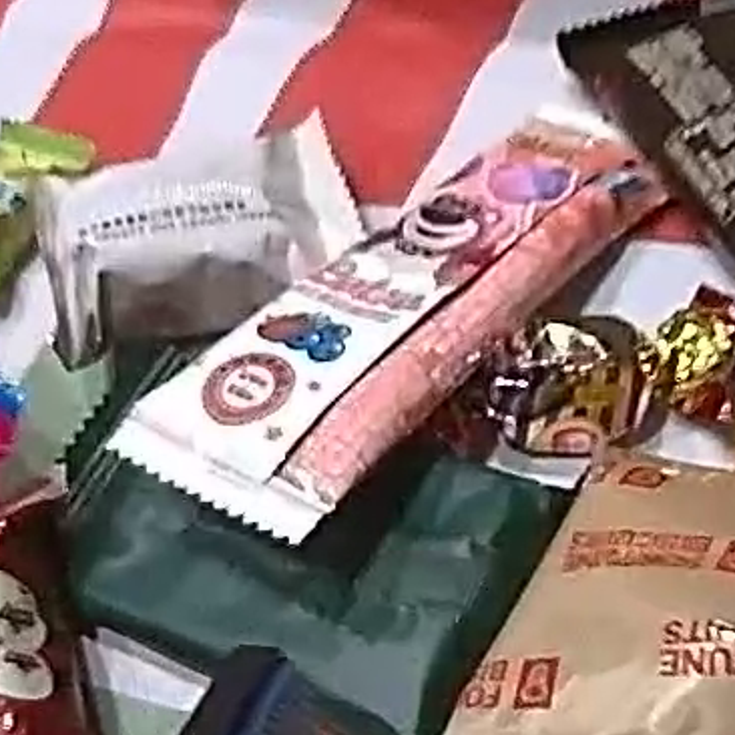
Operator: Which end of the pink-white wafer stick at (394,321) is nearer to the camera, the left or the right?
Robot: The left end
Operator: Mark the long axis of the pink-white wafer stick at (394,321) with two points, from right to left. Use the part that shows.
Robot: (619,128) and (175,518)
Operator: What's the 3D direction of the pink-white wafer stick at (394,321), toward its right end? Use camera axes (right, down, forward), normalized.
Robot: (0.61, -0.55, 0.57)
